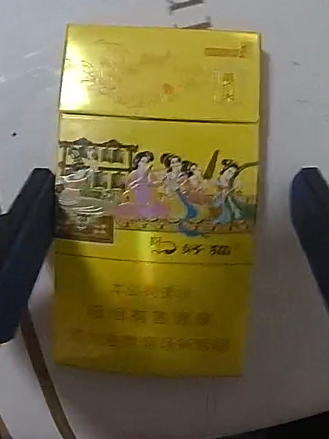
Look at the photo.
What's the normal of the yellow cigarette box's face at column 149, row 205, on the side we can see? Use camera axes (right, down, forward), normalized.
x=-0.03, y=0.12, z=-0.99
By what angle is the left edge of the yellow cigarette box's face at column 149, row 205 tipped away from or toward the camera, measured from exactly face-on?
4 degrees away
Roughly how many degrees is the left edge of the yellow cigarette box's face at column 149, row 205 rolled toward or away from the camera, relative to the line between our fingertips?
1 degree away
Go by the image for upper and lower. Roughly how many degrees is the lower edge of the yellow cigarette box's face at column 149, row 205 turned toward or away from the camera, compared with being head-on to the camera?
5 degrees away
